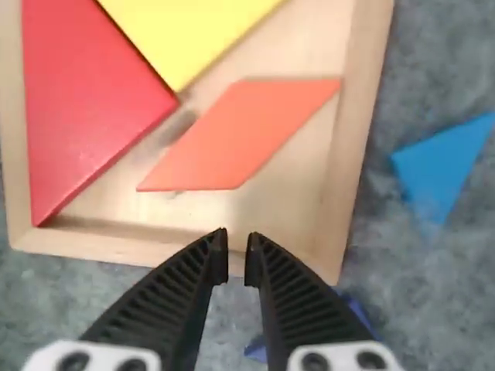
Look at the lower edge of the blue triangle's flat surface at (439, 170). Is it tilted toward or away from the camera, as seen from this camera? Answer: Away from the camera.
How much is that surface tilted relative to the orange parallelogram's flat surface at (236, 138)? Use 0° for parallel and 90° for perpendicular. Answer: 7°.
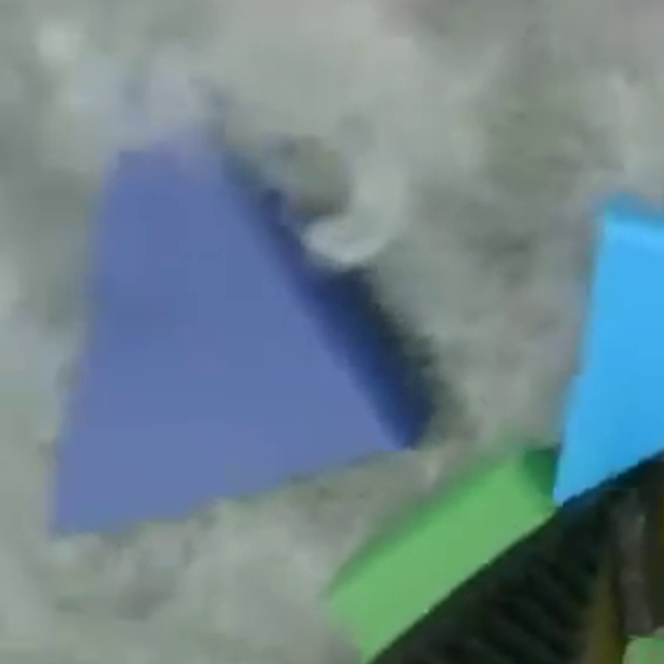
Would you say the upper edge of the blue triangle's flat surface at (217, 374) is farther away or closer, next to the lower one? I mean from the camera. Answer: Closer.
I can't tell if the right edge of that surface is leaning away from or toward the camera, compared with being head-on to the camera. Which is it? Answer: Toward the camera.
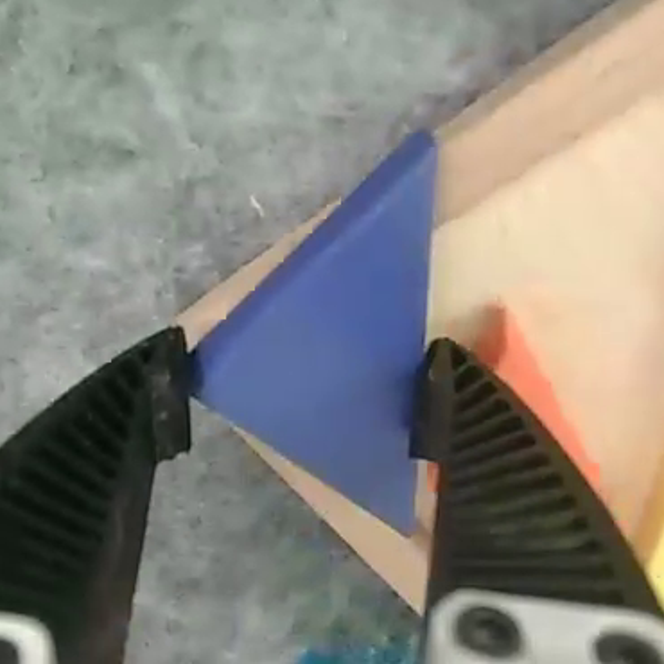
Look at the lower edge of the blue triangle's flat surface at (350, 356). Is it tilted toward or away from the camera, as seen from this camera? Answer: Away from the camera.
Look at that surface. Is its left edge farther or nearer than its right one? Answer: Nearer.
